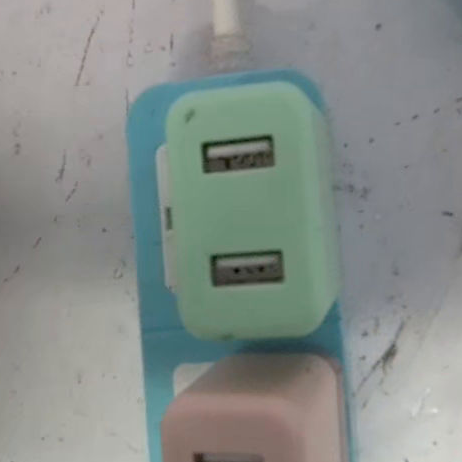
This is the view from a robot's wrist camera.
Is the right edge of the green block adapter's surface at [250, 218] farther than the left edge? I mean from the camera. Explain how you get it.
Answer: Normal (right, down, forward): (-0.20, 0.04, -0.98)
Result: no
